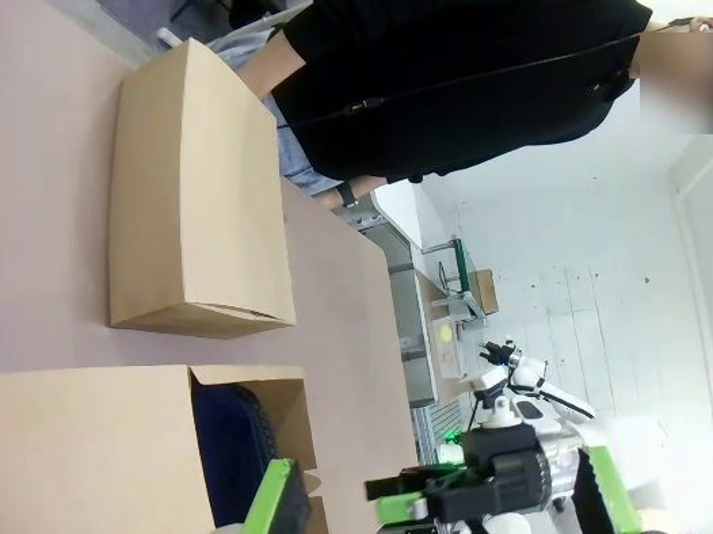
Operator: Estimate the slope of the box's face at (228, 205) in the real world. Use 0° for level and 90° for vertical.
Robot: 1°.
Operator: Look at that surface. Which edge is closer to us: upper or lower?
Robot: Lower.
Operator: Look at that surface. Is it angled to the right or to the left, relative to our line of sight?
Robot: Right.
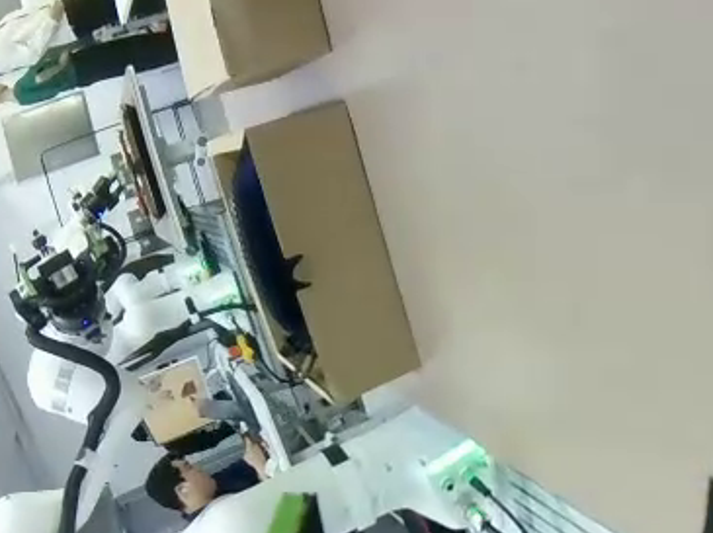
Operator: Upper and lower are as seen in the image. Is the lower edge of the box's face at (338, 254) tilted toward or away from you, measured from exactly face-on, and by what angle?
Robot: 6° away.
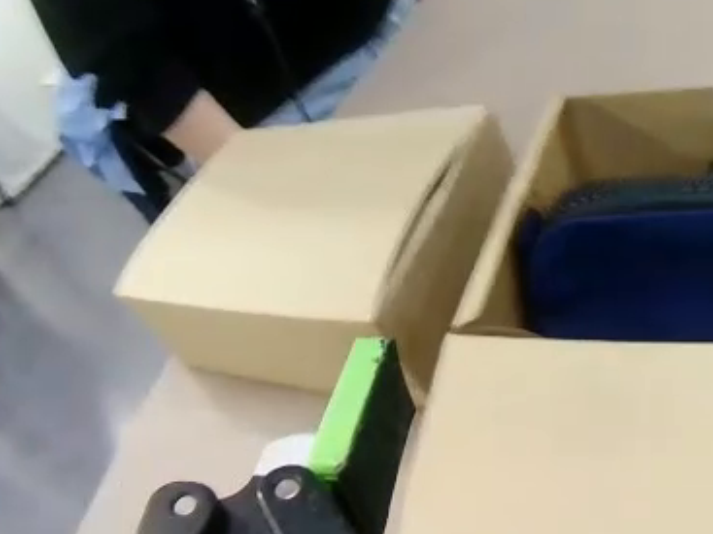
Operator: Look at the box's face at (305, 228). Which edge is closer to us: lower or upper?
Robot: Lower.
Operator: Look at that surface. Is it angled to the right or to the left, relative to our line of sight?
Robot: Left.
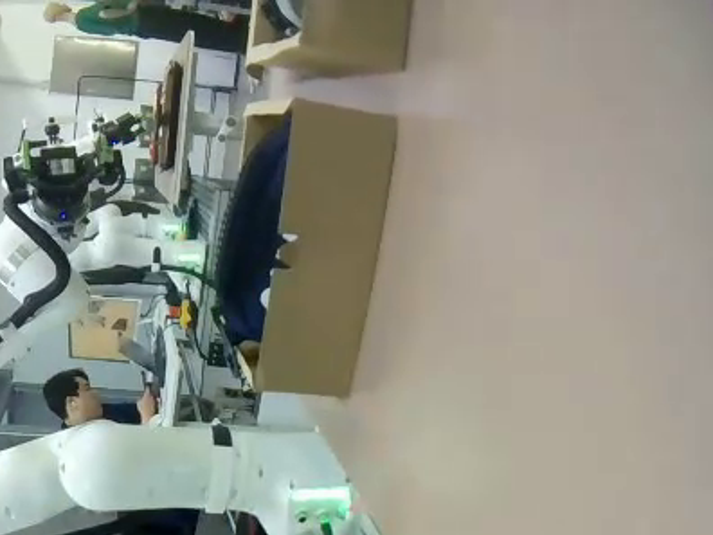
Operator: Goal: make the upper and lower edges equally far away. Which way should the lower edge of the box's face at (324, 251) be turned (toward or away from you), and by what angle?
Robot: Turn it 12° toward me.
